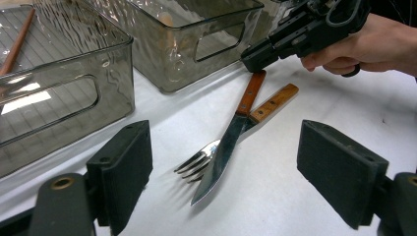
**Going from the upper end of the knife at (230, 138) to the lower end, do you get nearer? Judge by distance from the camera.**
Yes

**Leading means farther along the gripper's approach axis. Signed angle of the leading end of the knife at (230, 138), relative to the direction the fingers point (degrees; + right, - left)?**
25

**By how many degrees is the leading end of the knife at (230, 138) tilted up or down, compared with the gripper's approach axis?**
26 degrees up

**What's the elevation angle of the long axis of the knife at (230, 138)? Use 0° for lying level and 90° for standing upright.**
0 degrees

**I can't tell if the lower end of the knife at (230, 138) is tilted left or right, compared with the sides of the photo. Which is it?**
Left

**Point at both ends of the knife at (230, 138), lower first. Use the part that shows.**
(197, 208) and (262, 69)

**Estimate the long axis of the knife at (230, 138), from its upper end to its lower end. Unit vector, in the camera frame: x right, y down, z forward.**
x=-0.39, y=0.63, z=-0.67

